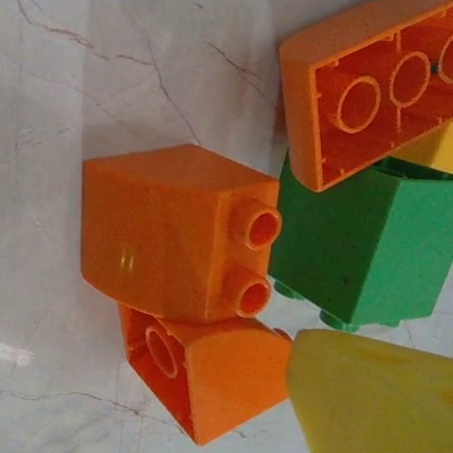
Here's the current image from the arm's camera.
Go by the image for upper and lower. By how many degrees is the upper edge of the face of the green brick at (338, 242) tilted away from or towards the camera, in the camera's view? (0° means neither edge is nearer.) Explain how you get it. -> Normal (right, down, forward): x=-0.72, y=0.04, z=-0.70
Result: towards the camera by 5°
